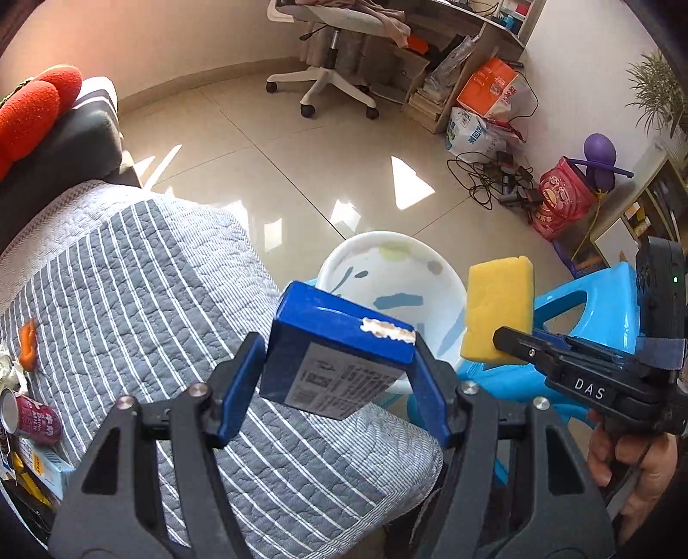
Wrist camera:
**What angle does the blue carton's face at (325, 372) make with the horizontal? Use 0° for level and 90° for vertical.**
65 degrees

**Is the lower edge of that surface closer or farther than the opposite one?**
Farther

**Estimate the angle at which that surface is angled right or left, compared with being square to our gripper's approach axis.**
10 degrees left

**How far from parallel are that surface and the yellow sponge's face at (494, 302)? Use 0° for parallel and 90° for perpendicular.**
70 degrees

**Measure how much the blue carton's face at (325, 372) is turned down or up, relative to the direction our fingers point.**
17 degrees down

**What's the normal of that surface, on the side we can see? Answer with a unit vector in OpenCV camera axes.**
(-0.11, 0.56, -0.82)

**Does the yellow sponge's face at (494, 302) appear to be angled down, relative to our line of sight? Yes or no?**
No

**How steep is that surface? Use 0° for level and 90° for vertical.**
63 degrees

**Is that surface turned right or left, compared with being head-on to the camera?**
Left

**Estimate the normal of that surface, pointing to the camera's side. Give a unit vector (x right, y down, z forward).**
(-0.76, -0.35, -0.55)

